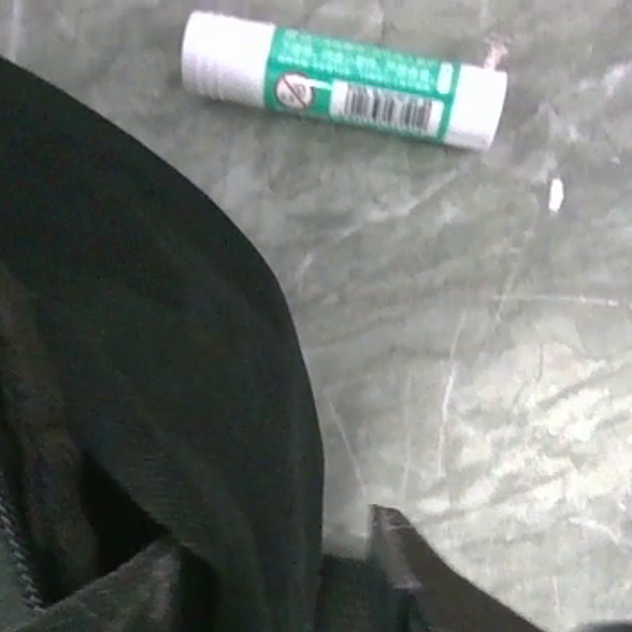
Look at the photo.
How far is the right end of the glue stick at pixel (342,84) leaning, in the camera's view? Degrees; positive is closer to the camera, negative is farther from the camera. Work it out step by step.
Ends: right (499,118); left (181,49)
Axis, left to right (right, down, forward): x=0.97, y=0.21, z=-0.06
Result: 5

